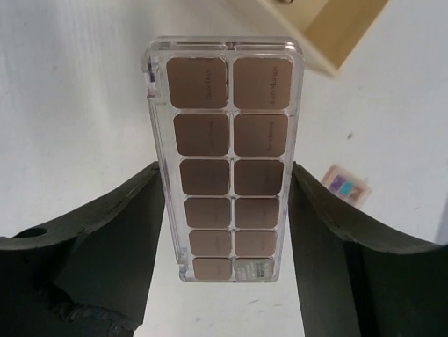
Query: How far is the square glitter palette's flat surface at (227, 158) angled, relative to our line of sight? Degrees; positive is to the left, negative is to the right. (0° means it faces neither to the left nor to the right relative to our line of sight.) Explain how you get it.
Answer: Normal (right, down, forward): x=-0.02, y=0.61, z=-0.79
Result: 1
